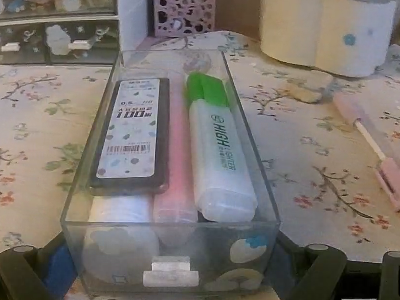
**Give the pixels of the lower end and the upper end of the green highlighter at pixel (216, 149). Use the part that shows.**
(229, 226) and (202, 72)

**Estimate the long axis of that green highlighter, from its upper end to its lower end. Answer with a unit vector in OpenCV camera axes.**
x=0.05, y=0.53, z=-0.84

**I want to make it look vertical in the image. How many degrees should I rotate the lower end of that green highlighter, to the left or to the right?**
Turn it to the left by 10 degrees

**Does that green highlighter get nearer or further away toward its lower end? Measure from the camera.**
Nearer

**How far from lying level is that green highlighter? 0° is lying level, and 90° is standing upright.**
4 degrees

